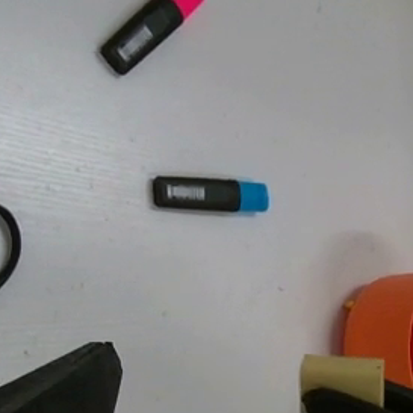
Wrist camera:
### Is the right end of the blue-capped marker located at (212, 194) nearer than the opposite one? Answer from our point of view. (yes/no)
no

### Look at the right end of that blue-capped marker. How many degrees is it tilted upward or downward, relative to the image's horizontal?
down by 5°

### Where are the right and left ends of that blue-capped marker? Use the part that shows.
(269, 200) and (153, 189)

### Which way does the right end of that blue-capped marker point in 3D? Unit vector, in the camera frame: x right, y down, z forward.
(0.83, 0.06, 0.55)

